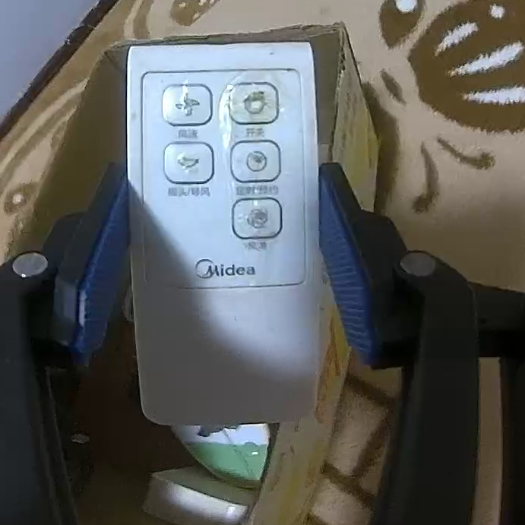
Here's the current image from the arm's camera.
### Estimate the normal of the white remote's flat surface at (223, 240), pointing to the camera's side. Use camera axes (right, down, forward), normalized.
[0.18, 0.19, -0.96]

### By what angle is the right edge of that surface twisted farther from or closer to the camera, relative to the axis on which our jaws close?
5 deg farther

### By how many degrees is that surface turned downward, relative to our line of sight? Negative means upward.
9

